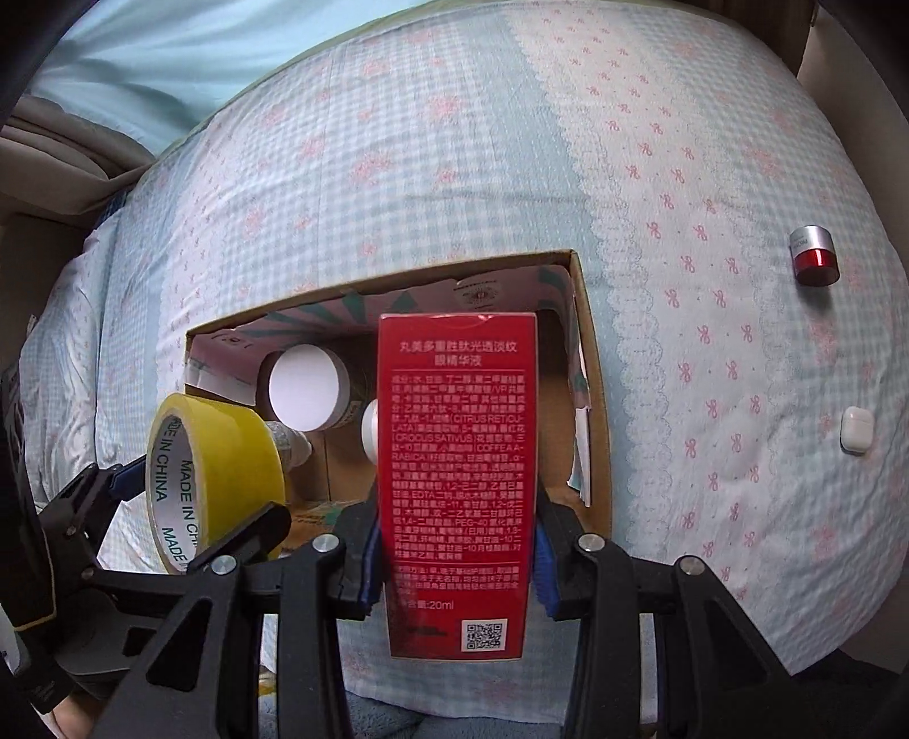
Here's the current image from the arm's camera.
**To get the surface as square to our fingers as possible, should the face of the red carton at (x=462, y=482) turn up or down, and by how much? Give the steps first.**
Normal (right, down, forward): (-0.05, -0.13, -0.99)
Fingers: (0.00, -0.20, 0.98)
Result: turn it down by 19 deg

